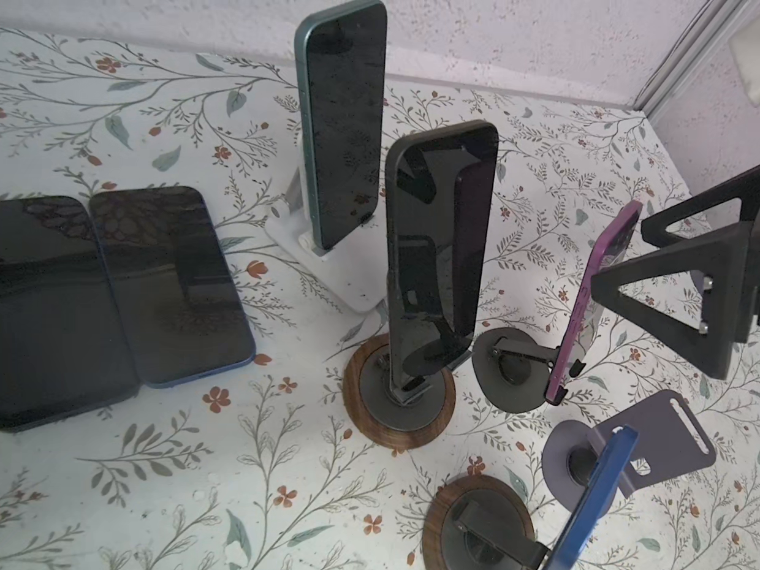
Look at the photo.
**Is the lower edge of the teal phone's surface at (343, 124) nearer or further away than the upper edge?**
Further away.

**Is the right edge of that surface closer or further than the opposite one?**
Further.

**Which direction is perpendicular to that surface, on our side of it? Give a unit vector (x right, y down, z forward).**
x=0.78, y=0.49, z=-0.37

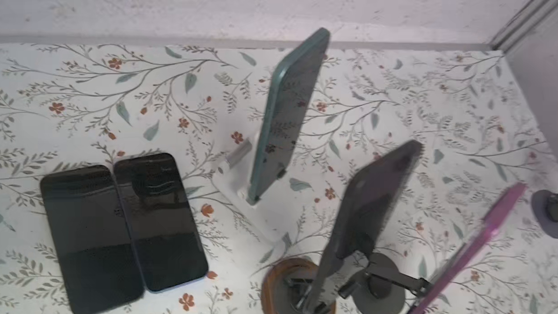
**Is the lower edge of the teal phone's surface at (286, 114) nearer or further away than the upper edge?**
Further away.

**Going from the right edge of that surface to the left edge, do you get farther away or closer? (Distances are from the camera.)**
Closer.

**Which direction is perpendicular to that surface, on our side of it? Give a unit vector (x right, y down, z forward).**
x=0.79, y=0.53, z=-0.29

